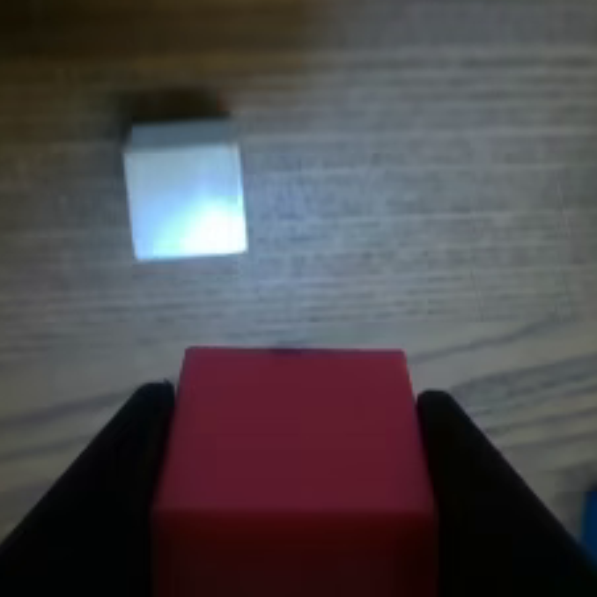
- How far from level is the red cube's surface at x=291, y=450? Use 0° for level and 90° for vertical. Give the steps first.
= Normal (right, down, forward): x=0.04, y=-0.85, z=-0.52
Up: x=0.11, y=0.39, z=-0.91
Result: 82 deg
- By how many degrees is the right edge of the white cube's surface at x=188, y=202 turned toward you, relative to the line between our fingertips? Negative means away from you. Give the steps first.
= Normal (right, down, forward): x=0.02, y=0.36, z=-0.93
Line between the fingertips: x=1.00, y=0.03, z=0.01
Result: -2
